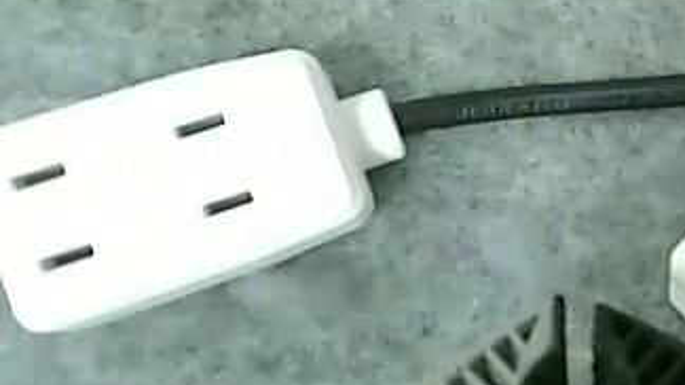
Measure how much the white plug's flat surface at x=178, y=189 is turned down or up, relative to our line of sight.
7 deg up
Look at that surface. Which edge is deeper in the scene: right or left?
left
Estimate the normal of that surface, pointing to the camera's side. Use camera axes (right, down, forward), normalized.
(-0.16, -0.11, -0.98)
